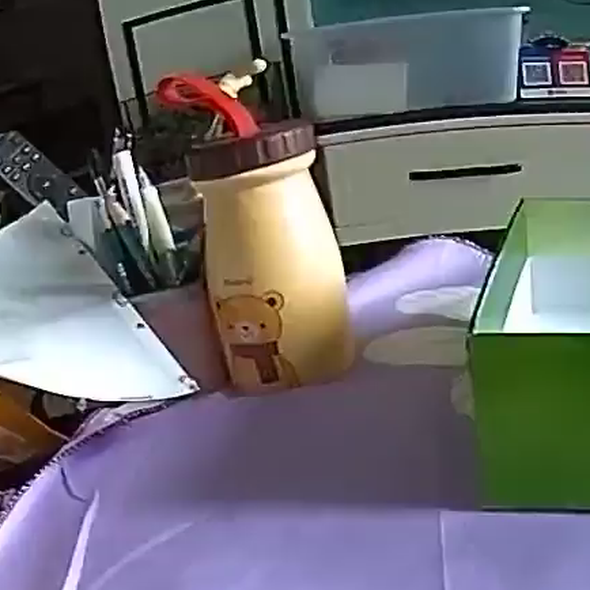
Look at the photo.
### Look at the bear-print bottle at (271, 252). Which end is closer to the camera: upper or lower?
The upper end

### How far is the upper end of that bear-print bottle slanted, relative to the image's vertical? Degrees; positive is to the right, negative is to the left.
-9

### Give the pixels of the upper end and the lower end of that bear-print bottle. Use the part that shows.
(251, 120) and (294, 386)

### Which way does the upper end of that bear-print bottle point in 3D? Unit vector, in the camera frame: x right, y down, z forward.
[-0.17, -0.96, -0.23]

